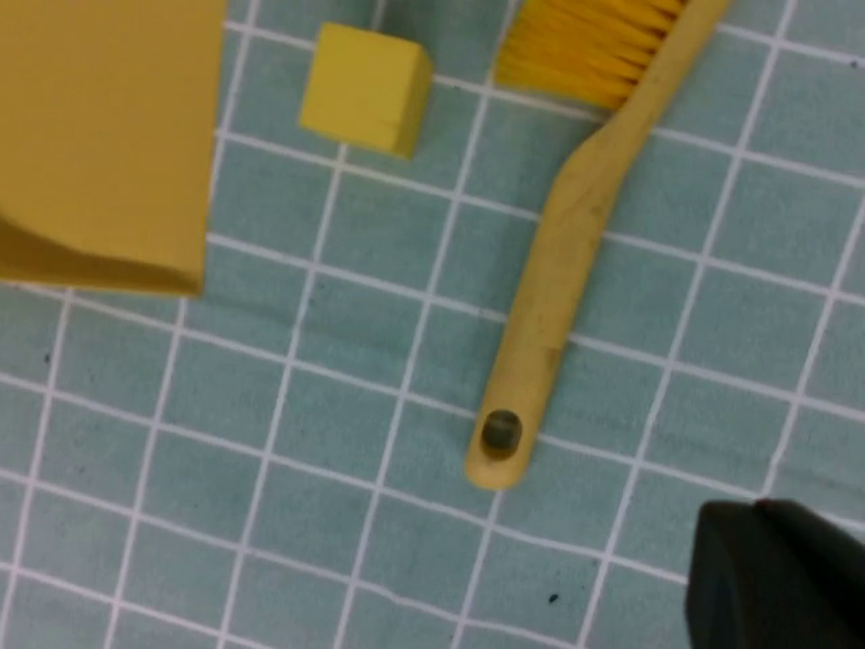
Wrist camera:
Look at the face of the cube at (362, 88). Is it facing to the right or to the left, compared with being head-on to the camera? Left.
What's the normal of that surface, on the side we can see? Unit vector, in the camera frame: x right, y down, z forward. [-0.14, 0.14, -0.98]
